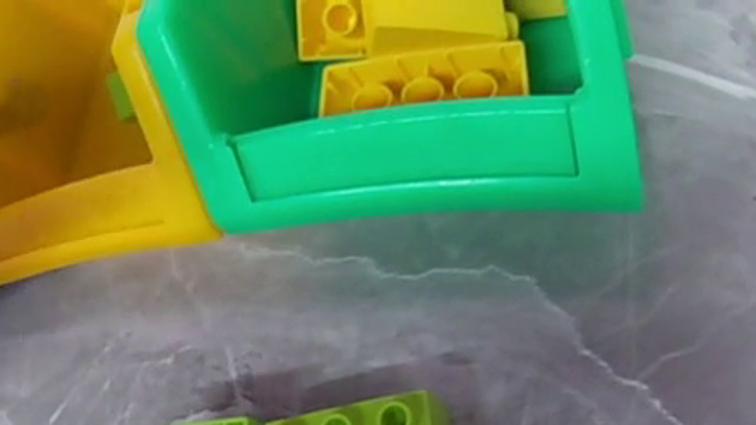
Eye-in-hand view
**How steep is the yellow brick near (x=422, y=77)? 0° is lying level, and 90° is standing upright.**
2°

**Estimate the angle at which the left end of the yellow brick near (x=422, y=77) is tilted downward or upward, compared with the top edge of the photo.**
downward by 8°

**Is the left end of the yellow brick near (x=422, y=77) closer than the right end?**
no

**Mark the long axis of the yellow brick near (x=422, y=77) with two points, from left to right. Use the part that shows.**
(x=314, y=97) and (x=529, y=65)

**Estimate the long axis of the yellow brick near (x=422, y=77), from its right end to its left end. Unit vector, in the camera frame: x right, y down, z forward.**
x=-0.93, y=0.14, z=0.35

